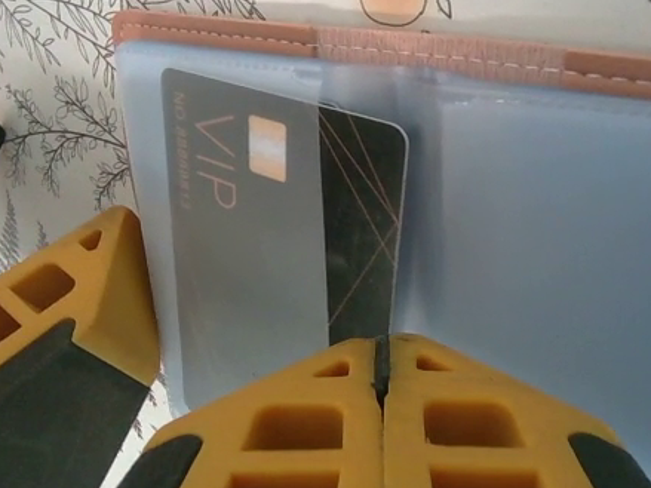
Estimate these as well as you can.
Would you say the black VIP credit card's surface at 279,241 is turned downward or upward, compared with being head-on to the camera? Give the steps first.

Normal (right, down, forward): x=-0.60, y=0.35, z=-0.72
Result: Downward

